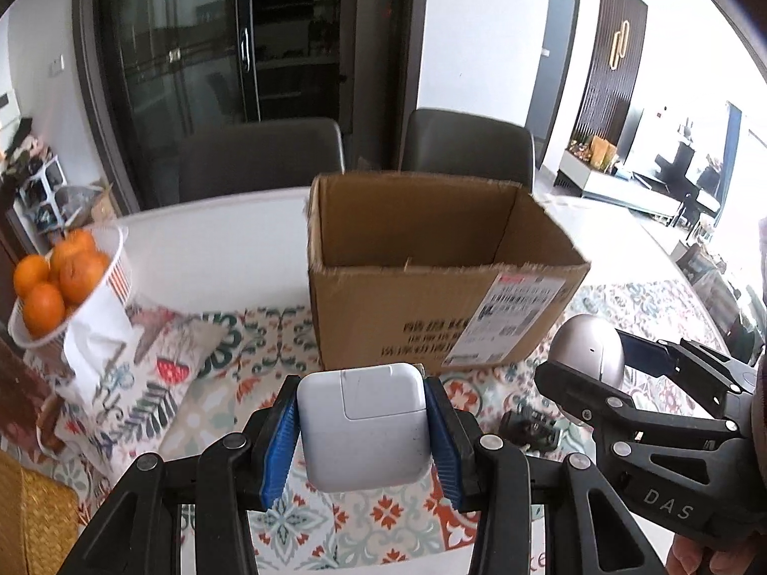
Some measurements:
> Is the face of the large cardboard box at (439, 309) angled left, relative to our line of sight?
no
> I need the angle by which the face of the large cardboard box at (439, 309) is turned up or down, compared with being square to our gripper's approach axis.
down by 34 degrees
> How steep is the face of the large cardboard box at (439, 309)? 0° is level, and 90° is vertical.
88 degrees
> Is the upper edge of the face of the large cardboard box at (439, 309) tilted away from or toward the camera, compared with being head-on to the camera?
toward
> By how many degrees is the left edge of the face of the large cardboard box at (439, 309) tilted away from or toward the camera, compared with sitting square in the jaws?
toward by 5 degrees
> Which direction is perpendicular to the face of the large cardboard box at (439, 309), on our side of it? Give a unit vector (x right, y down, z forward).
(0.13, 0.72, -0.69)
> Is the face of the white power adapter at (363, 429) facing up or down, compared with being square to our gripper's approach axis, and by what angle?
up by 30 degrees
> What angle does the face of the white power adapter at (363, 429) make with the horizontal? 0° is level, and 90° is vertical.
25 degrees
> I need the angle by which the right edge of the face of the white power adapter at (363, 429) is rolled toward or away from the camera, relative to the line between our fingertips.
toward by 2 degrees
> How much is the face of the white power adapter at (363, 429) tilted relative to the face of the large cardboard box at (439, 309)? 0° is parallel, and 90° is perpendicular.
64 degrees
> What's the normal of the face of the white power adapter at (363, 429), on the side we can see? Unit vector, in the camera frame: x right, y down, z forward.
(0.05, -0.31, -0.95)
